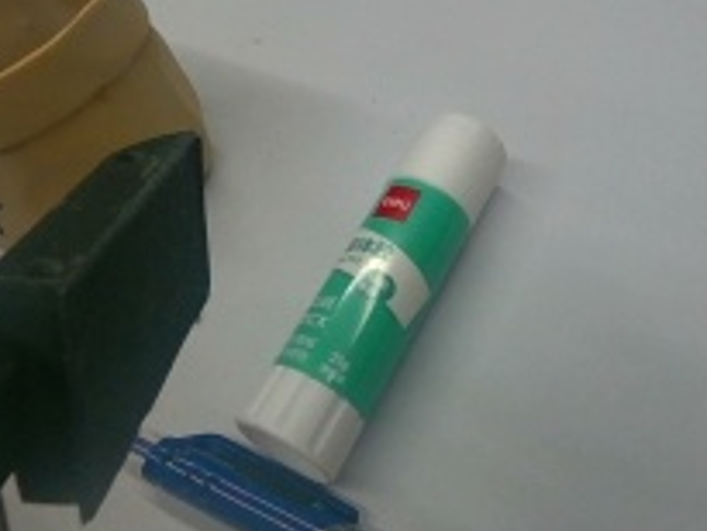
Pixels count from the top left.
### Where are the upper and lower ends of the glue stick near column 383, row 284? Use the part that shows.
column 474, row 121 and column 283, row 463

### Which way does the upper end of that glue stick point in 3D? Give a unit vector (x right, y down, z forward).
[0.48, -0.79, 0.38]

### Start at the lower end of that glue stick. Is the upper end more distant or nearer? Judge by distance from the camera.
More distant.

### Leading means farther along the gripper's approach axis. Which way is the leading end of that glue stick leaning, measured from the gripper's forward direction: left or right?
Right.

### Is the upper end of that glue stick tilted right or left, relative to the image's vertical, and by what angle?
29 degrees right.

